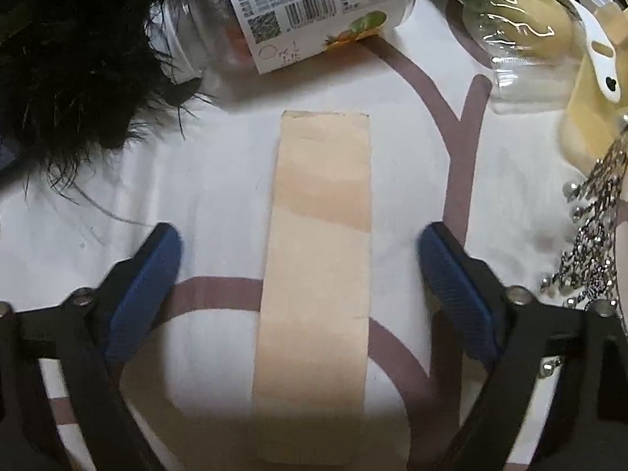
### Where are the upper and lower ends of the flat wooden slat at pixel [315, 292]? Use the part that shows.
[322, 111] and [303, 466]

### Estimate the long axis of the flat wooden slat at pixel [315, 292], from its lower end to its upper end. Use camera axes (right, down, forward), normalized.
(0.04, -0.97, 0.24)

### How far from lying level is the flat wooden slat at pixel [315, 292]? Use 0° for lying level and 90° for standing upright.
1 degree

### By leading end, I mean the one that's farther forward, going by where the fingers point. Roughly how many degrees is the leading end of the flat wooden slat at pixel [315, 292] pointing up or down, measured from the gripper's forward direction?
44 degrees up

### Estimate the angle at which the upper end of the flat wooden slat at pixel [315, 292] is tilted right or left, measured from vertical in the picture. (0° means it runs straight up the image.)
3 degrees right

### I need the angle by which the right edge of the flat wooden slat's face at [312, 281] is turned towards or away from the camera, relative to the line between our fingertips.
4 degrees towards the camera

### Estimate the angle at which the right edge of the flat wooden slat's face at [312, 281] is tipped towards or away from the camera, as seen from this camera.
1 degree towards the camera

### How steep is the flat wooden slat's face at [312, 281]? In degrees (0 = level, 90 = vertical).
1 degree

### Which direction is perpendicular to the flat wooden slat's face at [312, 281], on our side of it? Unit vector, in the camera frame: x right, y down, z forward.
(-0.01, -0.24, -0.97)

